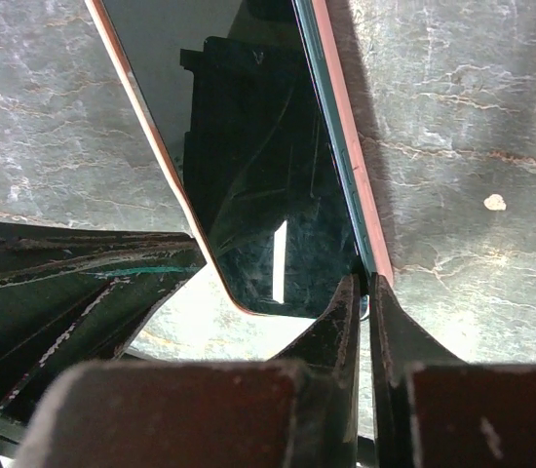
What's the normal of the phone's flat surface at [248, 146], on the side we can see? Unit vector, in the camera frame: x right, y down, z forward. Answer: (-0.40, 0.43, -0.81)
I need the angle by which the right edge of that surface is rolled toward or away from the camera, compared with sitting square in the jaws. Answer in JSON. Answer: {"direction": "toward", "degrees": 12}
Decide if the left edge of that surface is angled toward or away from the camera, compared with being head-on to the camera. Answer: away
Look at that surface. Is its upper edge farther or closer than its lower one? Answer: closer
